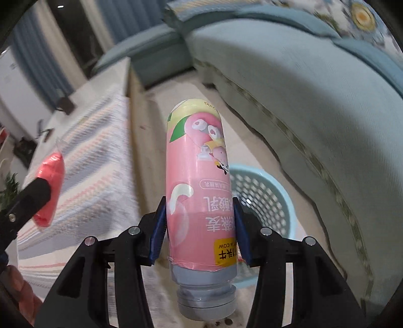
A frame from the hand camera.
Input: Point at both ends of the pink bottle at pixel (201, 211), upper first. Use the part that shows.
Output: (192, 99) and (210, 320)
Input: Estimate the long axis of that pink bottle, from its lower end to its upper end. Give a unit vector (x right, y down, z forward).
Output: (-0.08, -0.91, 0.40)
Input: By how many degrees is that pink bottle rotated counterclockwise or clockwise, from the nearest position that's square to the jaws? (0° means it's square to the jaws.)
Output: CCW by 6 deg
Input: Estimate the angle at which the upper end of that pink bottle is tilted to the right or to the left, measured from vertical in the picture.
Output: left by 5 deg
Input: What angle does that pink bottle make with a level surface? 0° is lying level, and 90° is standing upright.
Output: 9 deg
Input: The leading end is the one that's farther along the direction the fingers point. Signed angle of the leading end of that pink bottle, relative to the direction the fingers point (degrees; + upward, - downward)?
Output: 51
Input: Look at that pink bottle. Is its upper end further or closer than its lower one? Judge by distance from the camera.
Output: further
